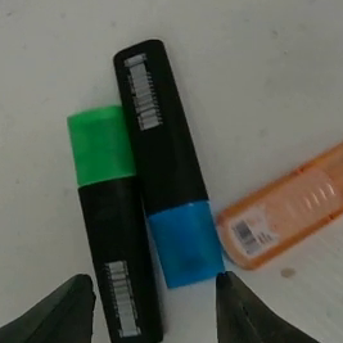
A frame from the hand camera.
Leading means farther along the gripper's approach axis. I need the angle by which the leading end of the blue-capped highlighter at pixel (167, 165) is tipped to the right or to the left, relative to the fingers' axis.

Left by 15 deg

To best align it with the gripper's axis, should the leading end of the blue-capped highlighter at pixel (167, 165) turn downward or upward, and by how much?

Turn it down by 31 deg

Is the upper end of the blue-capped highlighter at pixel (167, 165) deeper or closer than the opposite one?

Deeper

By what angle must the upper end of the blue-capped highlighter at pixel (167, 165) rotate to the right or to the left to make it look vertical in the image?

Turn it right by 14 deg

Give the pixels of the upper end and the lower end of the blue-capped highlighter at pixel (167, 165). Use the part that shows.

(137, 43) and (196, 282)

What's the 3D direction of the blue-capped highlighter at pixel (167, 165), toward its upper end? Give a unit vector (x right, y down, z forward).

x=-0.24, y=-0.94, z=0.24

